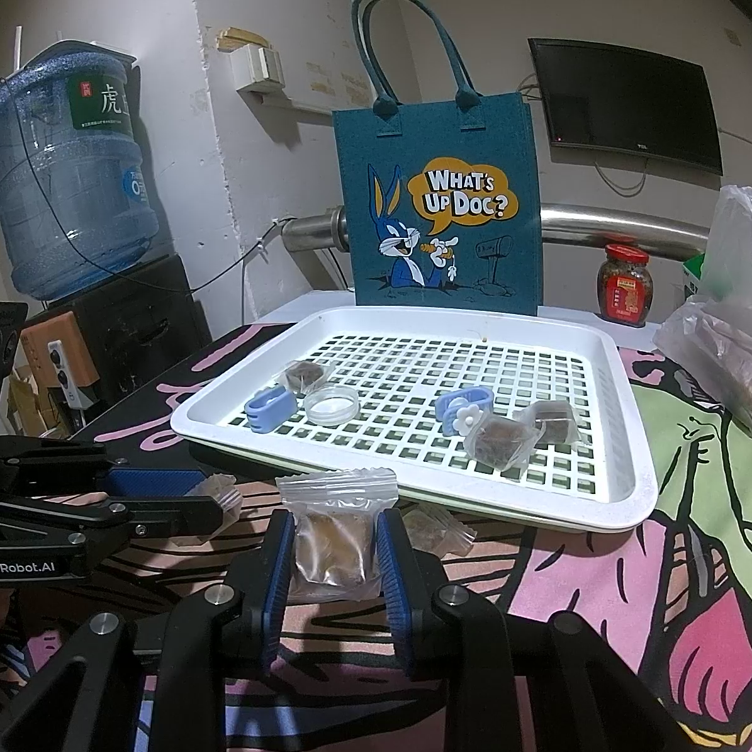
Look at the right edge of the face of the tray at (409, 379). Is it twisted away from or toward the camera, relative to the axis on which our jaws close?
Toward the camera.
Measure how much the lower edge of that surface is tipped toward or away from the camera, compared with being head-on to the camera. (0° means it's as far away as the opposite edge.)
62 deg toward the camera.
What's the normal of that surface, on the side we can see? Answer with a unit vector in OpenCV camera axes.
x=-0.09, y=-0.89, z=-0.45
